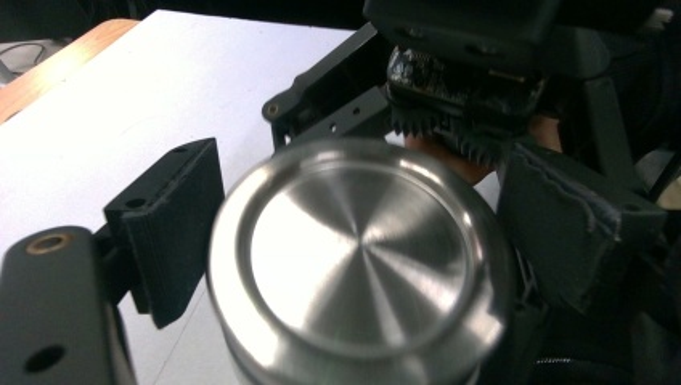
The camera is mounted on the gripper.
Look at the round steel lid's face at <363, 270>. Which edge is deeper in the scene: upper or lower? The upper edge.
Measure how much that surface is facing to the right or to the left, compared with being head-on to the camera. 4 degrees to the right.
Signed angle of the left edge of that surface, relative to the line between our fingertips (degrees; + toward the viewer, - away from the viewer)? 0
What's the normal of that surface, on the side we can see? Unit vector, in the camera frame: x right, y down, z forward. (0.00, -0.50, -0.87)
